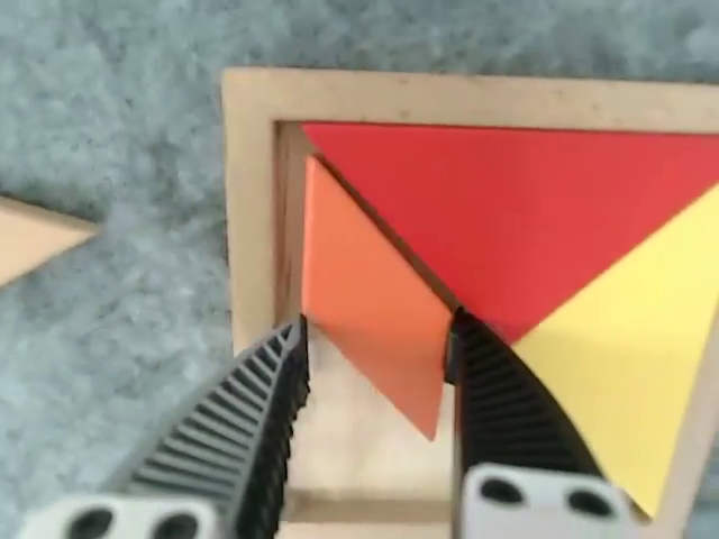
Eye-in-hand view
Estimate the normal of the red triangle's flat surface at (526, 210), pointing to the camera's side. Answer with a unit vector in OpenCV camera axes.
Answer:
[0.03, 0.37, -0.93]
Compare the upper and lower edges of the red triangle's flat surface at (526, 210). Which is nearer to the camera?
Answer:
Upper.
